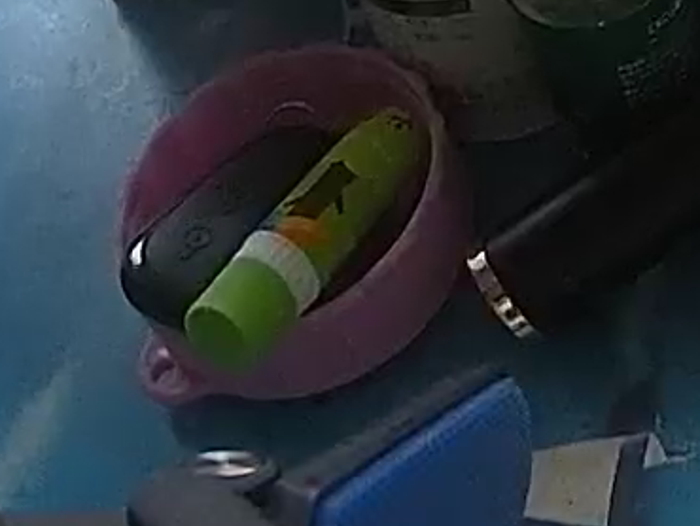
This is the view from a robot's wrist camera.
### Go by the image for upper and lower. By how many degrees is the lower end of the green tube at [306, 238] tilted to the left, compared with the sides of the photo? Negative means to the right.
40

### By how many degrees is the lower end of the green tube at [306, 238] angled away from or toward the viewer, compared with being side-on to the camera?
37 deg toward the viewer

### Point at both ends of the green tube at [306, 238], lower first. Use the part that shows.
[204, 362] and [410, 117]

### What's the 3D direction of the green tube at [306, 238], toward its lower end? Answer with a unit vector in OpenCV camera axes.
(-0.51, 0.62, -0.60)

